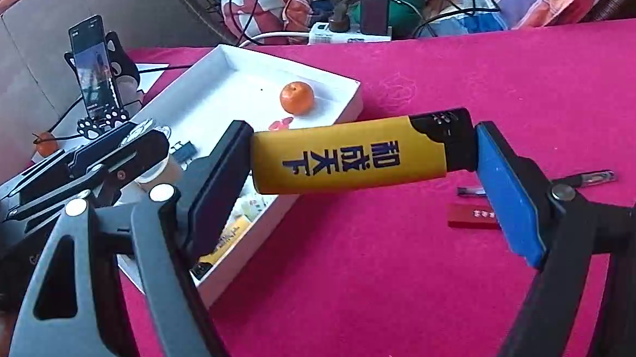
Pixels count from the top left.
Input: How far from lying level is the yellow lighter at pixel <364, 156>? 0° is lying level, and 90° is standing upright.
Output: 6 deg.
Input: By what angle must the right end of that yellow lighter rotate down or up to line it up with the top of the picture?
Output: Turn it 8 deg down.
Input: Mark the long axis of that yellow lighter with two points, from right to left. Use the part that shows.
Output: <476, 136> and <251, 166>
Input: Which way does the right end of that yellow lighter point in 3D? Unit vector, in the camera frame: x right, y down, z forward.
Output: (0.98, -0.11, -0.16)
